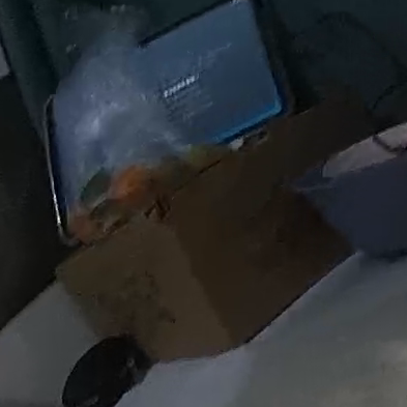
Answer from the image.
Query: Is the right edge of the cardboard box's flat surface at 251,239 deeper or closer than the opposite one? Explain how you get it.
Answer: Normal (right, down, forward): (0.50, -0.19, -0.85)
Result: Deeper.
